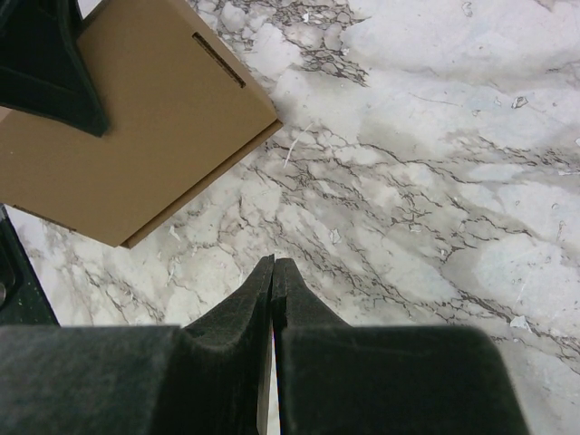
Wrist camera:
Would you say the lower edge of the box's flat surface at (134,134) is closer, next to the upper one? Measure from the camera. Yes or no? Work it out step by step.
Normal (right, down, forward): x=0.30, y=0.75, z=-0.59
Result: no
